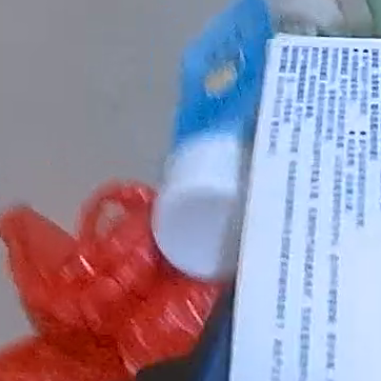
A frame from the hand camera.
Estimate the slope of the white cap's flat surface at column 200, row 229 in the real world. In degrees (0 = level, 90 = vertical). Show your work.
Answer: Normal (right, down, forward): x=-0.34, y=0.44, z=-0.83
Up: x=-0.19, y=-0.60, z=-0.78
Result: 64 degrees
